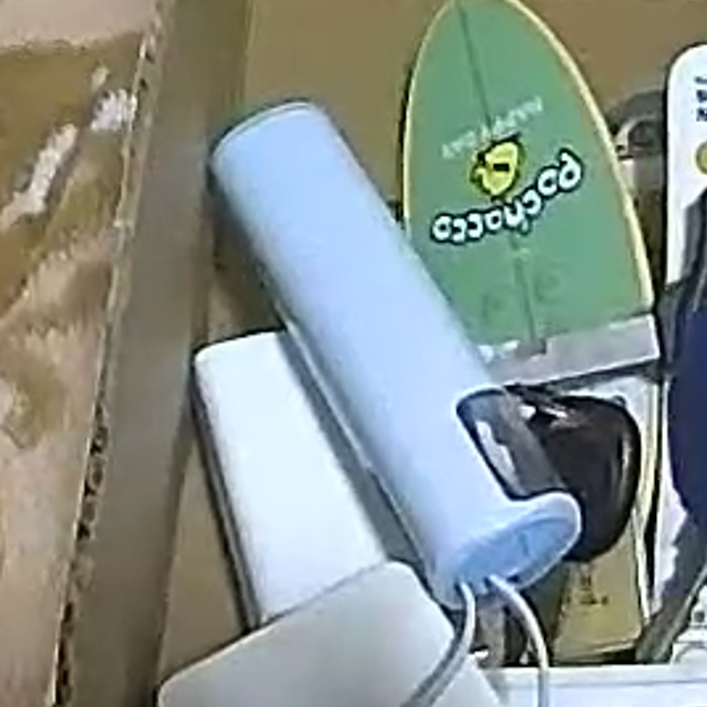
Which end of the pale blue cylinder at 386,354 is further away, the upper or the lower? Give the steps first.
Ends: lower 511,594; upper 257,113
Axis, upper to lower (right, down, forward): [0.38, 0.74, -0.55]
Result: the upper end
